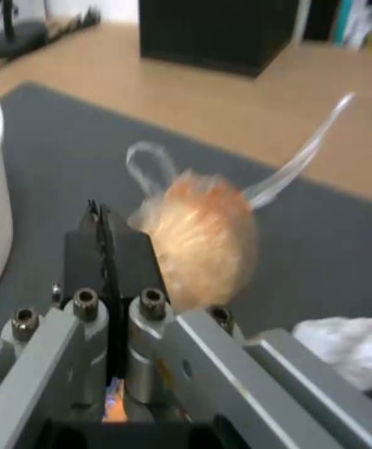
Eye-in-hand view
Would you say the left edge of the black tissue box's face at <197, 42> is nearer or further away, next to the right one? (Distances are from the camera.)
Further away
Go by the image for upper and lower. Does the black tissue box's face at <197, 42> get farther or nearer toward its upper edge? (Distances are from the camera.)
Nearer
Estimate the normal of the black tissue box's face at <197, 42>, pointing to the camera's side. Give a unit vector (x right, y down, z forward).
[-0.52, 0.51, -0.69]
